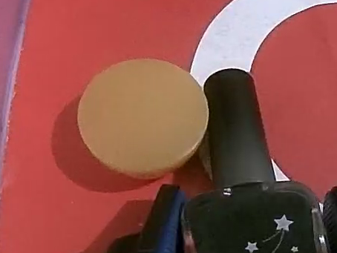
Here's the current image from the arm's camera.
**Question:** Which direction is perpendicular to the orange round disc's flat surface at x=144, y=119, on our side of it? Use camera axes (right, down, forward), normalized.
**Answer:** (-0.02, -0.45, -0.89)

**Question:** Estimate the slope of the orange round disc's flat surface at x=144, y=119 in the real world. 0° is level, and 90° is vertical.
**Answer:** 6 deg

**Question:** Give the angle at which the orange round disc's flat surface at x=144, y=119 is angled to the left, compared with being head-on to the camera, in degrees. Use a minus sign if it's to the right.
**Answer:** 4

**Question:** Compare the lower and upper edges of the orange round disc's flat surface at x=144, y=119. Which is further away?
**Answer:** upper

